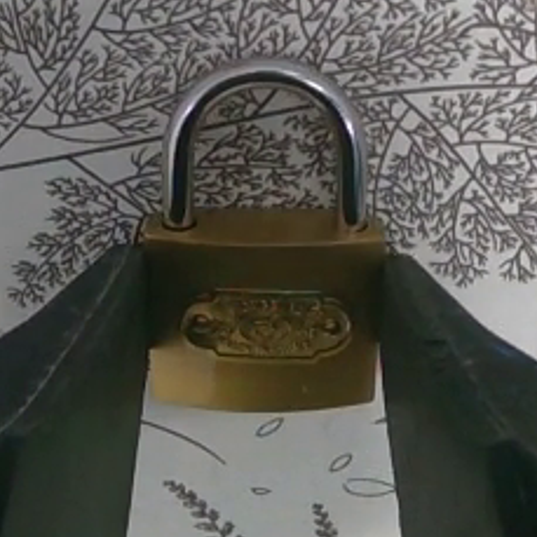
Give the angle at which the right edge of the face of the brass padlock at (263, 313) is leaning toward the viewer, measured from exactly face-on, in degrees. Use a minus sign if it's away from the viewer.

0

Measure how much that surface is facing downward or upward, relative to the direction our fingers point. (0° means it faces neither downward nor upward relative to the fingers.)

Upward by 33 degrees

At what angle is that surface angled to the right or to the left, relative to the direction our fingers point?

To the right by 1 degree

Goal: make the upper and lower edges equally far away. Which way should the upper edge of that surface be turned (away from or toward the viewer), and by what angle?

Turn it away from the viewer by 26 degrees

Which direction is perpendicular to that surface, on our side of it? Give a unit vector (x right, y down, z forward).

(0.00, 0.40, -0.92)

